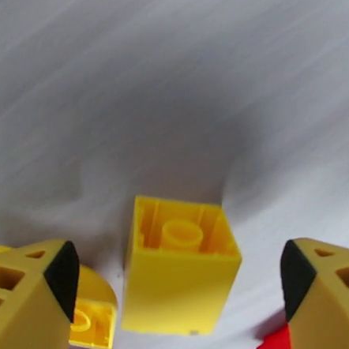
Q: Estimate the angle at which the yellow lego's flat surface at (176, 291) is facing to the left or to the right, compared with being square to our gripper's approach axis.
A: right by 7 degrees
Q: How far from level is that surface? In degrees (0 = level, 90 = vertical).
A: 2 degrees
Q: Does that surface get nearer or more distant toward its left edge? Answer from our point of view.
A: nearer
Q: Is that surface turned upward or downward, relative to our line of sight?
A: down
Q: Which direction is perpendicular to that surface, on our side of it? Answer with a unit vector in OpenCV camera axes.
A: x=0.14, y=0.38, z=-0.92
